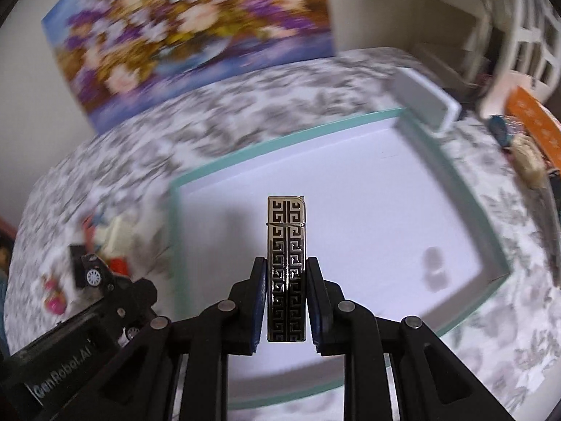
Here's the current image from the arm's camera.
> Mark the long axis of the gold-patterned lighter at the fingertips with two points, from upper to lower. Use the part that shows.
286,196 and 286,341
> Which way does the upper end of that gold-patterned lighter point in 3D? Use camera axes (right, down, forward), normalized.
(0.00, -0.98, 0.22)
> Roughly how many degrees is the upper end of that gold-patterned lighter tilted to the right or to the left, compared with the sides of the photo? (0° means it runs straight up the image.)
0°
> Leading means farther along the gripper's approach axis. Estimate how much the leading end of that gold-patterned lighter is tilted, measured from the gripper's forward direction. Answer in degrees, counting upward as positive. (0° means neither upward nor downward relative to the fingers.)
61
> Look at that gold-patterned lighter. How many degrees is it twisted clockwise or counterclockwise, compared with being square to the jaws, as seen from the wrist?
0°
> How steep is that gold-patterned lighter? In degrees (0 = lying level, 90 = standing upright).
15°
